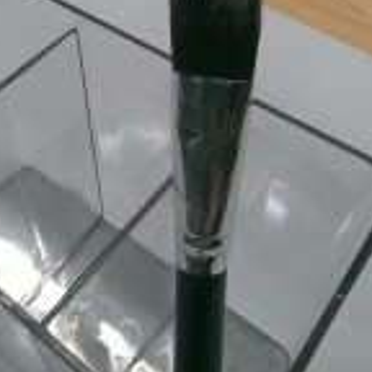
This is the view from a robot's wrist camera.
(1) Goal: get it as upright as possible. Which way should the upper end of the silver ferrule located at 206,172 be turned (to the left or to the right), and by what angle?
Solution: turn it 3 deg to the right
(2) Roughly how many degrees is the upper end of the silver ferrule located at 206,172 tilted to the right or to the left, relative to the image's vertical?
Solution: 3 deg to the right
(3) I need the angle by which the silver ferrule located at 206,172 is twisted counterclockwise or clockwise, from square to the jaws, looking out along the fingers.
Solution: 1 deg clockwise
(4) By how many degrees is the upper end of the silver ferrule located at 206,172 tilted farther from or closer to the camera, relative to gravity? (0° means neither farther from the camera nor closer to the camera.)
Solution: 34 deg farther from the camera
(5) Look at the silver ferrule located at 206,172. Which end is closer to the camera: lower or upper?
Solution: the upper end
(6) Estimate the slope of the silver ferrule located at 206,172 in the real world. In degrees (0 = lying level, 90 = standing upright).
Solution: 56 deg
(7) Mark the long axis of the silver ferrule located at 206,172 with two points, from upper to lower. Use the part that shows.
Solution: 212,75 and 200,274
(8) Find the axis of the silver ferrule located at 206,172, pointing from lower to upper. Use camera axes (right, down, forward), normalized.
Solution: x=0.06, y=-0.92, z=-0.38
